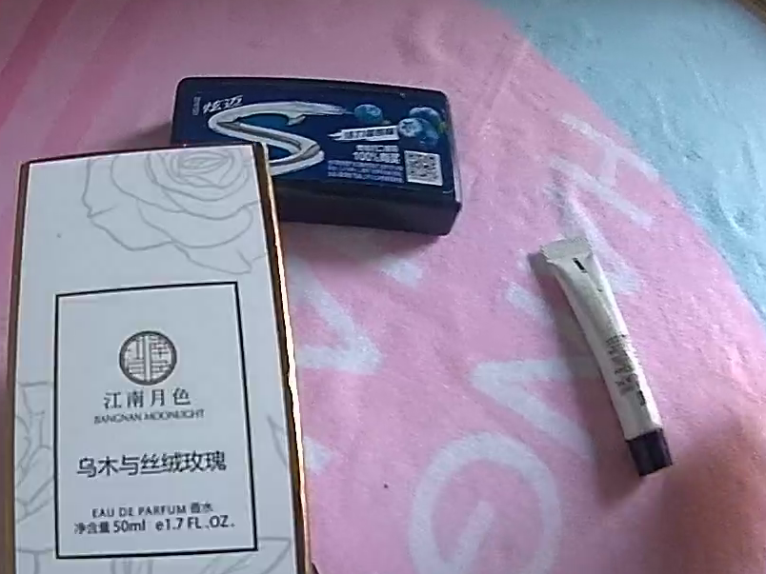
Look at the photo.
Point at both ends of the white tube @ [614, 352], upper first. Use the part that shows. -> [561, 236] and [654, 472]
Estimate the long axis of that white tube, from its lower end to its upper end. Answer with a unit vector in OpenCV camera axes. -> x=-0.31, y=-0.84, z=0.45
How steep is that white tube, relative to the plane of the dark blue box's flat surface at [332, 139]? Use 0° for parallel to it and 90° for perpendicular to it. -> 6°
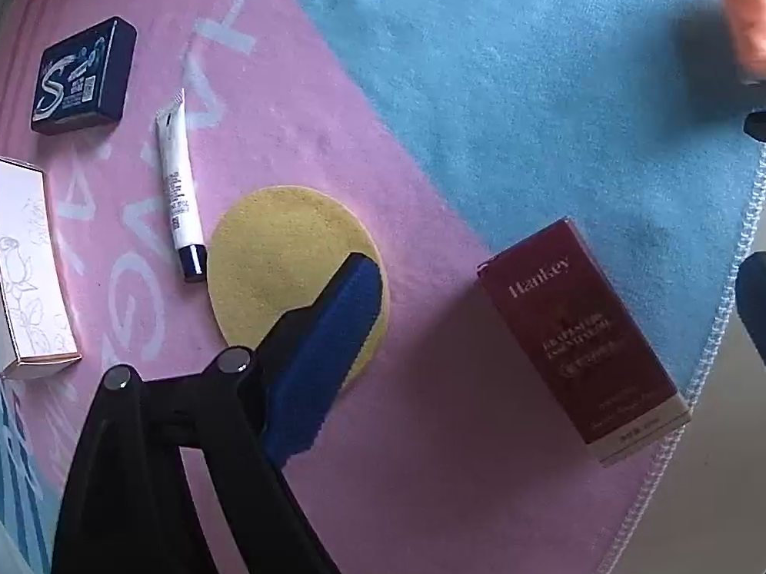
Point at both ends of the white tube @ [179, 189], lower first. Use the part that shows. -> [198, 283] and [169, 94]
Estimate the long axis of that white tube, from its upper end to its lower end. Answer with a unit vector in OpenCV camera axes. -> x=0.36, y=0.92, z=-0.15
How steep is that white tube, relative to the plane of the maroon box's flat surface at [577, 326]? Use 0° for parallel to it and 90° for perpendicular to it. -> 0°
